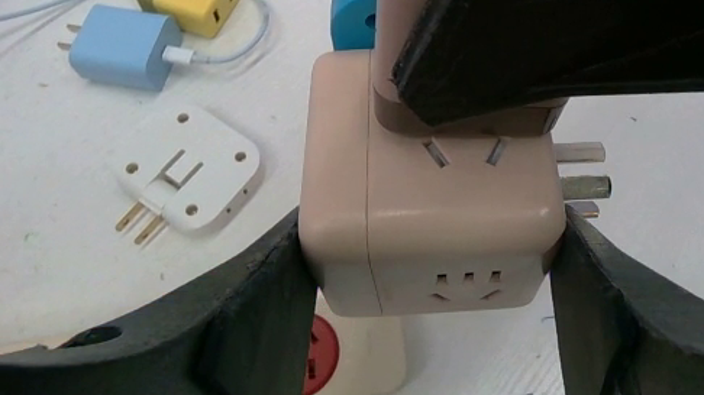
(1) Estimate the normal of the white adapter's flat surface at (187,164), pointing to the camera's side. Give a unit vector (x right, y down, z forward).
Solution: (-0.06, -0.31, -0.95)
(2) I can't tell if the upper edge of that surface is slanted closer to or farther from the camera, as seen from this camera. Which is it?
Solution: farther
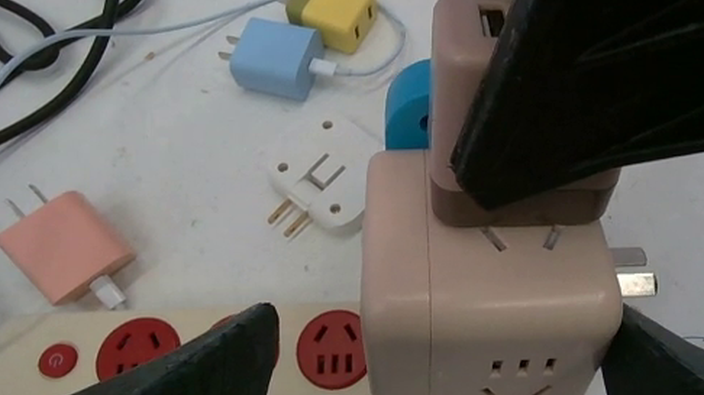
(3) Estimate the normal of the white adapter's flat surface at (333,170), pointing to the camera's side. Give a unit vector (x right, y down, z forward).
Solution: (-0.16, -0.41, -0.90)
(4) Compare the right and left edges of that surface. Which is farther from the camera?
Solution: left
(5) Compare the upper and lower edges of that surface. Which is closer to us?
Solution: lower
